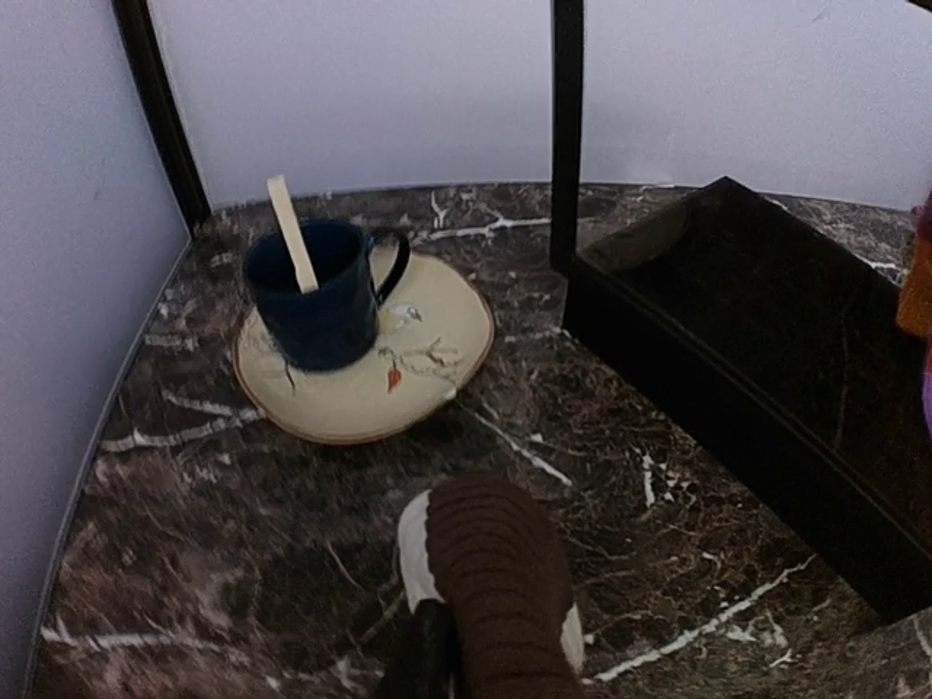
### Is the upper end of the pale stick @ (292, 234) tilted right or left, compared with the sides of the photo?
left

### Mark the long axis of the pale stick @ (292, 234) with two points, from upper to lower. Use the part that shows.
(273, 177) and (311, 290)

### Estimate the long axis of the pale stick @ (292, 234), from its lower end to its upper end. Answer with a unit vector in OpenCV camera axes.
x=-0.34, y=-0.94, z=-0.09

